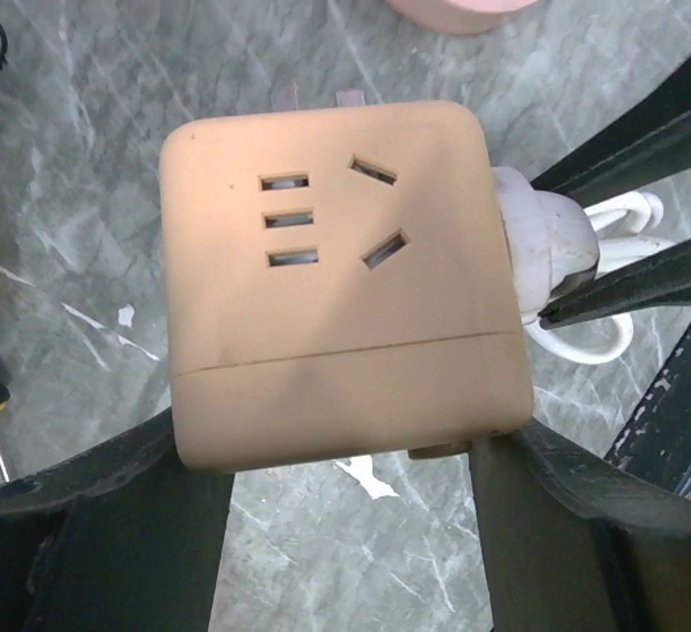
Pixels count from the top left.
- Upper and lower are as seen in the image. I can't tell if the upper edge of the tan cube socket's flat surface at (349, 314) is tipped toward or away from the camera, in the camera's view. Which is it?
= away from the camera
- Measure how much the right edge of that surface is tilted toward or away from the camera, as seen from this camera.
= away from the camera by 2°
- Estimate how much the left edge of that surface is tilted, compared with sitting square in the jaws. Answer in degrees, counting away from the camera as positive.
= -5
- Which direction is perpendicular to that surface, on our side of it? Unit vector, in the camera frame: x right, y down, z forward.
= [0.02, -0.24, -0.97]
